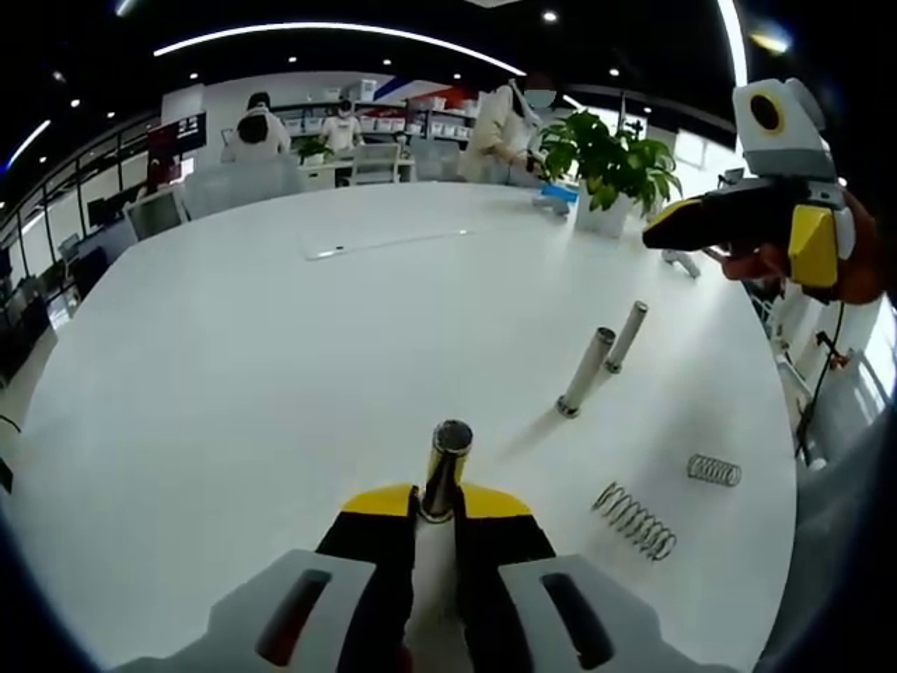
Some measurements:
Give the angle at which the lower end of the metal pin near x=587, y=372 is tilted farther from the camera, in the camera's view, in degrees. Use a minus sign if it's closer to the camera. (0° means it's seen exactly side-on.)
36
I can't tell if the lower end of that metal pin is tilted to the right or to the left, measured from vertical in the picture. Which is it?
to the left
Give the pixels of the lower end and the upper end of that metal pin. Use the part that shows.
x=563, y=414 and x=608, y=328
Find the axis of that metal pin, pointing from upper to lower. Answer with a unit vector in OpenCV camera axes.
x=-0.11, y=0.80, z=0.60
